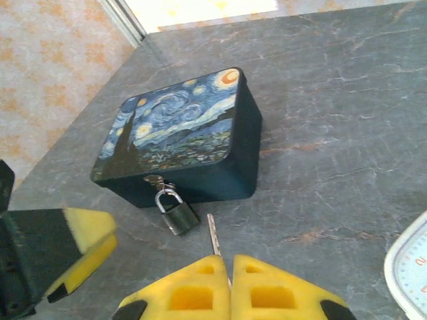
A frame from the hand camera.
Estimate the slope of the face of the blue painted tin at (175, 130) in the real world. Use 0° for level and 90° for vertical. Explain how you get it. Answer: Normal (right, down, forward): x=-0.45, y=-0.54, z=-0.71
Up: x=-0.45, y=-0.56, z=-0.70
Result: 1°
